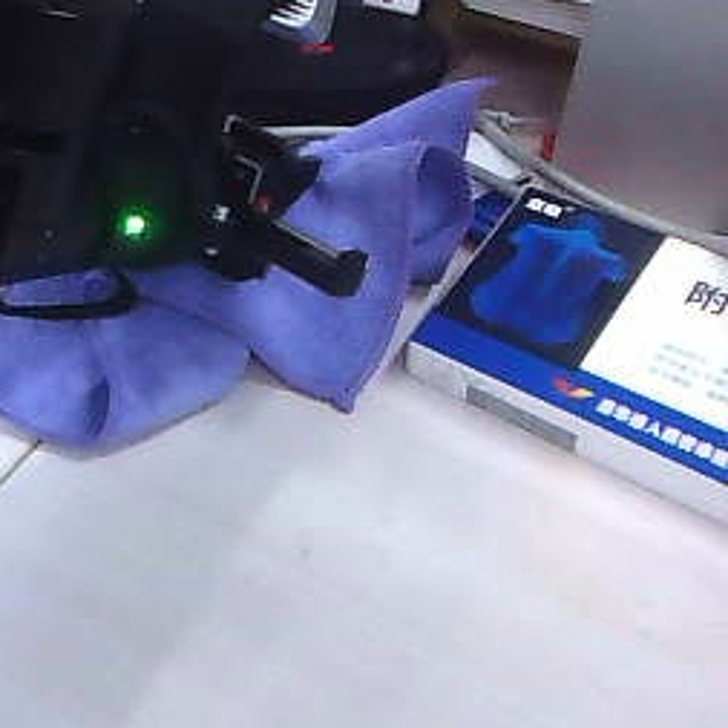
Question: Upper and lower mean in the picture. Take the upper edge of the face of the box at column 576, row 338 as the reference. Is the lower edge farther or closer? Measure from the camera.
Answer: closer

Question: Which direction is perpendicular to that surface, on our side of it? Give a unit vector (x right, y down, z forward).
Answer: (0.03, -0.58, -0.81)

